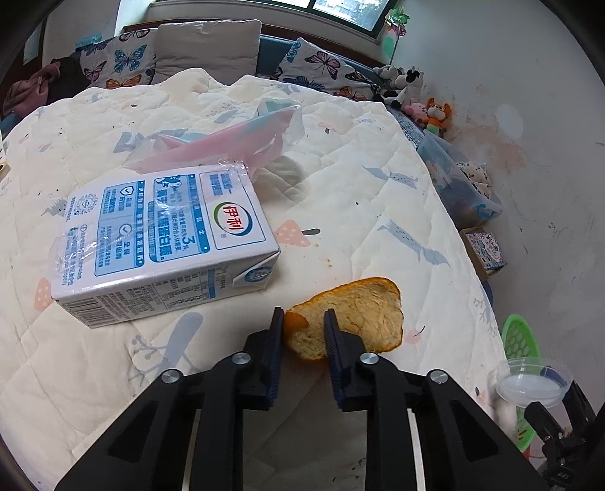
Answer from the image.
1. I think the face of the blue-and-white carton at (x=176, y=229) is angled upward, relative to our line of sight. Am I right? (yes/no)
yes
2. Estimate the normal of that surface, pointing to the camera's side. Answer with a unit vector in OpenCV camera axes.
(0.31, -0.56, -0.77)
